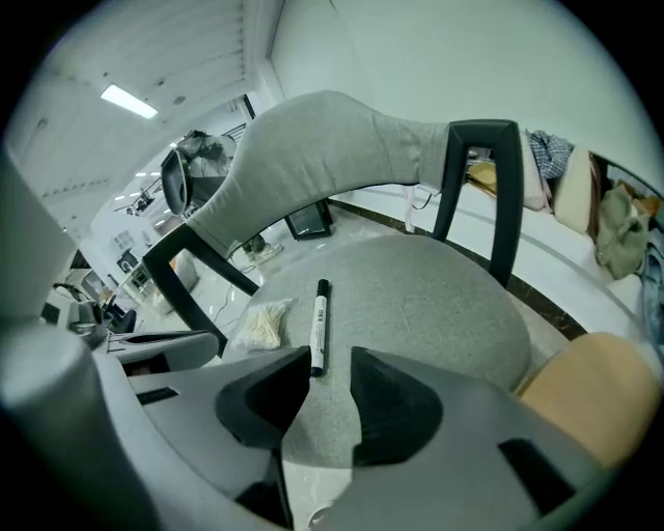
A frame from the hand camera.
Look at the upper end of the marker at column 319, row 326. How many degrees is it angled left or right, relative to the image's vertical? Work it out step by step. Ends: upper column 323, row 279; lower column 315, row 377
Result: right by 5 degrees
